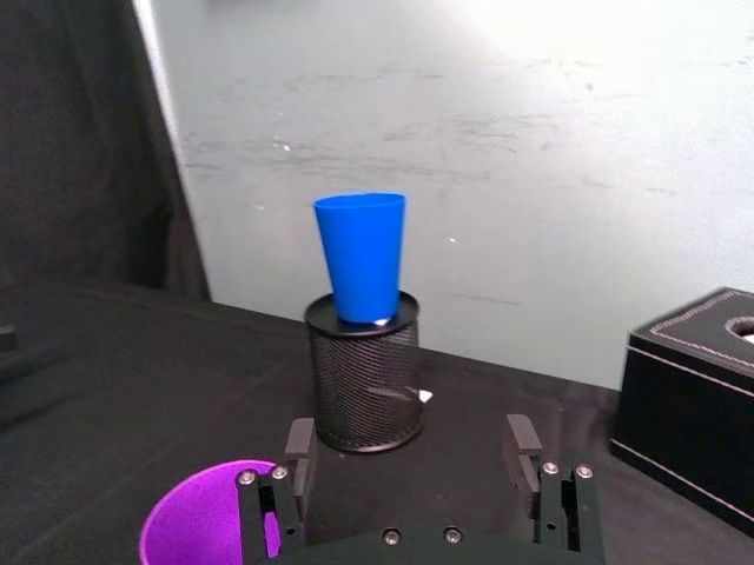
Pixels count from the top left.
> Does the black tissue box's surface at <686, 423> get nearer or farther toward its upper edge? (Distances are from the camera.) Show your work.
Normal (right, down, forward): x=-0.85, y=0.24, z=-0.46
Result: nearer
